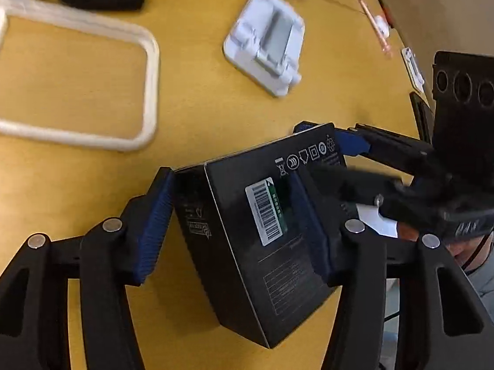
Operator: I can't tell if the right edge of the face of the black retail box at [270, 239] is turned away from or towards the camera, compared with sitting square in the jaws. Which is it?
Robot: away
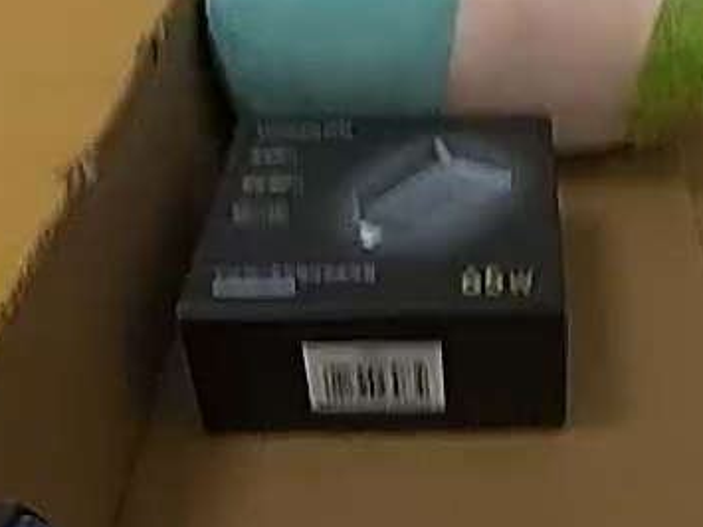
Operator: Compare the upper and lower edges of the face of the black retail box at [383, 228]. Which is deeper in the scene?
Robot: upper
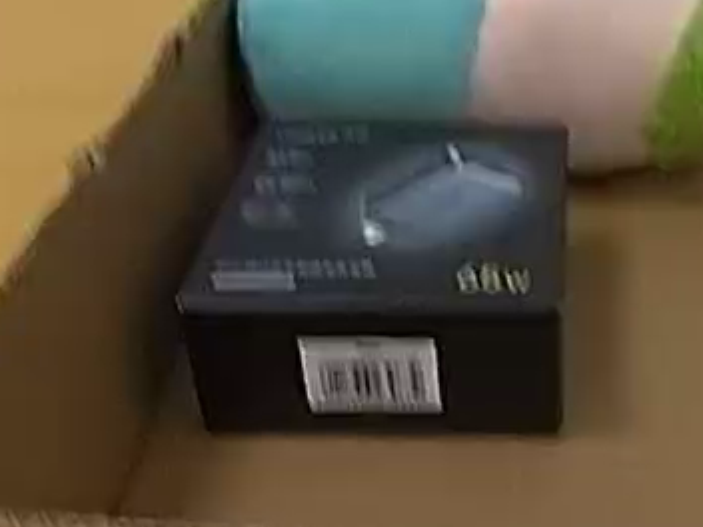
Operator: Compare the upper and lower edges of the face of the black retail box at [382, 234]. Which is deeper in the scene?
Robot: upper
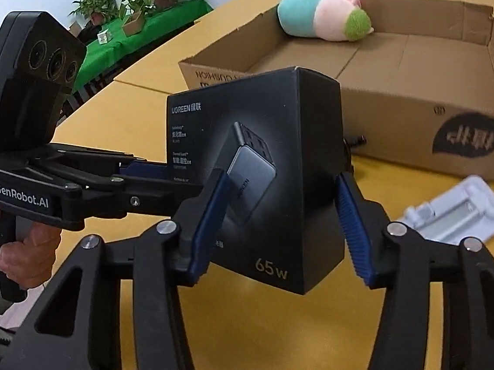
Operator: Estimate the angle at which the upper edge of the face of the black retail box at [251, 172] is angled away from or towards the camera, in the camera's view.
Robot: 7 degrees towards
